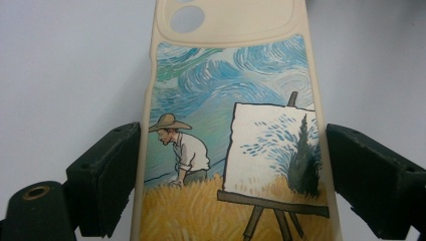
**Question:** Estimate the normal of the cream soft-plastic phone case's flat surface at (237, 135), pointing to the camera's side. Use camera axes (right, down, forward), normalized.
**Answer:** x=-0.02, y=-0.32, z=-0.95

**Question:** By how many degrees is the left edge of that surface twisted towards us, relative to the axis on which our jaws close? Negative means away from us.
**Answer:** -1

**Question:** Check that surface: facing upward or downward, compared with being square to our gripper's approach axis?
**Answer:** up

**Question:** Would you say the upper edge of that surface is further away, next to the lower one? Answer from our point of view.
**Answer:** yes

